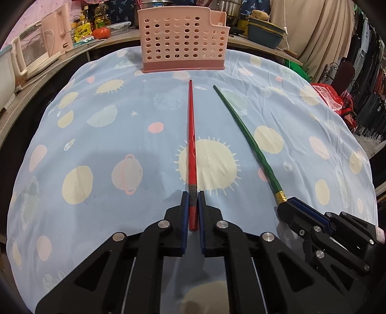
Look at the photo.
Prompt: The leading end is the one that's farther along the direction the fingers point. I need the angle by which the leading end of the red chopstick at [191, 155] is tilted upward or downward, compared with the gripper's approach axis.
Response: 40° up

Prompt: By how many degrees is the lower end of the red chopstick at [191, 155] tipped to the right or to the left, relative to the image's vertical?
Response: 1° right

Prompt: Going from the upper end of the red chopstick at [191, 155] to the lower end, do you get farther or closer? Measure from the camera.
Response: closer

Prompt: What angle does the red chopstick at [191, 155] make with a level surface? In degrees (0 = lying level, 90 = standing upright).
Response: 1°

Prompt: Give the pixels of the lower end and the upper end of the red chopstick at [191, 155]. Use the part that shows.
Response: [193, 231] and [190, 79]

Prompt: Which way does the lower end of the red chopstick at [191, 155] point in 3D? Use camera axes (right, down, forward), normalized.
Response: (0.02, 0.83, -0.56)

